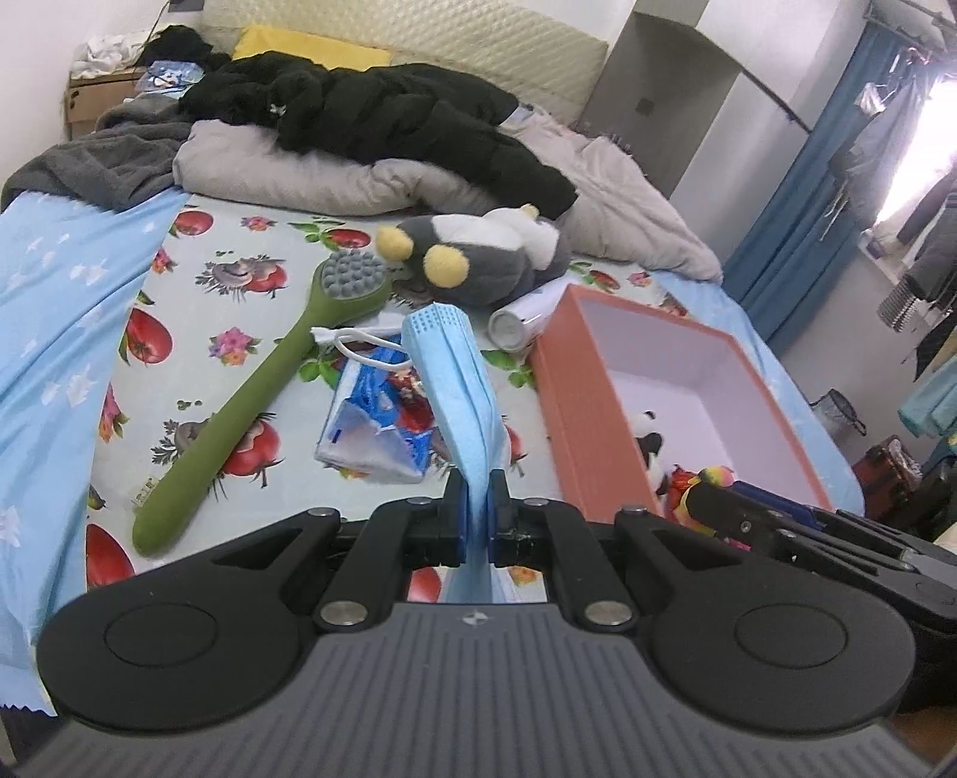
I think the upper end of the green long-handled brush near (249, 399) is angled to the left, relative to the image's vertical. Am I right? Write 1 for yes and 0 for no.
0
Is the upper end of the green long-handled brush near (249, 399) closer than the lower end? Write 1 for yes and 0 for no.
0
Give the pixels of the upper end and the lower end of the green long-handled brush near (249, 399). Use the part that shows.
(376, 255) and (141, 554)
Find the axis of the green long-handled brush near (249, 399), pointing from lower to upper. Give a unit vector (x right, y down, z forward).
(0.23, -0.65, 0.72)
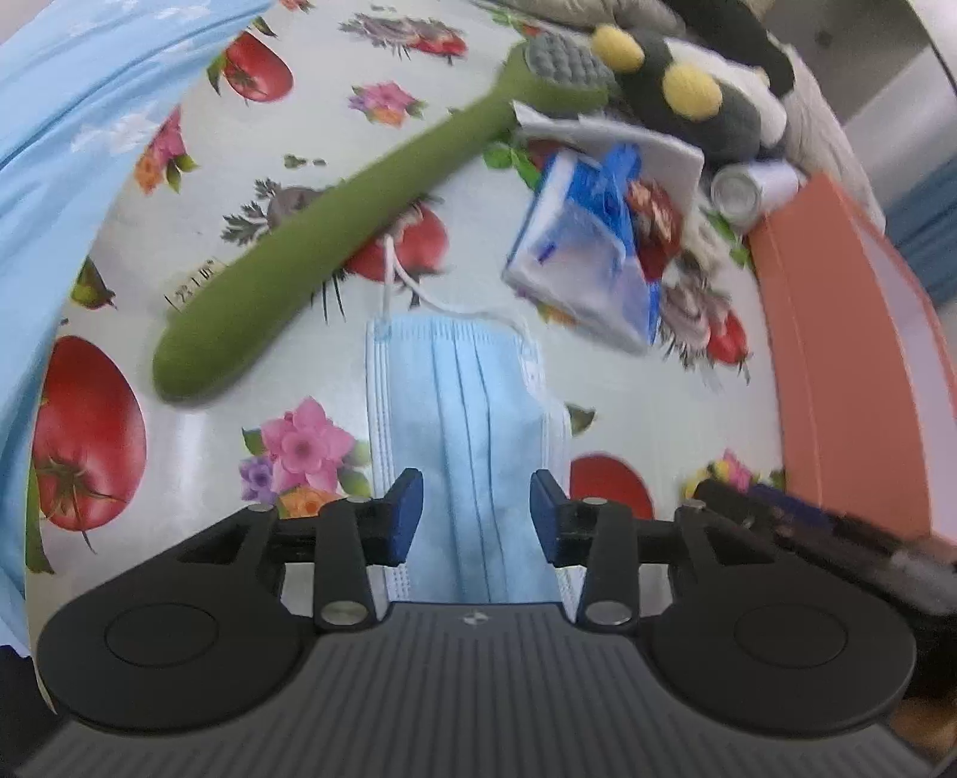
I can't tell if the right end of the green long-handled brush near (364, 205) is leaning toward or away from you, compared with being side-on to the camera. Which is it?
Away from me
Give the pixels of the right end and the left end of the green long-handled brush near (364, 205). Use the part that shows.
(595, 50) and (168, 402)
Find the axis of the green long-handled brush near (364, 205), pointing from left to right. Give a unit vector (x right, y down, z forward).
(0.48, -0.74, 0.46)
